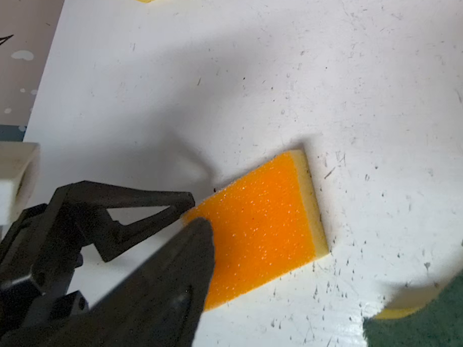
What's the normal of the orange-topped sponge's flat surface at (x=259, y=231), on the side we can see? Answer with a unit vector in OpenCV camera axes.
(-0.78, -0.03, -0.63)
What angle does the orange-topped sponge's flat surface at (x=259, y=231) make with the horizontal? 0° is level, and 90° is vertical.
1°
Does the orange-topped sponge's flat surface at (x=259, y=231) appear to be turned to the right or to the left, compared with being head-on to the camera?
left
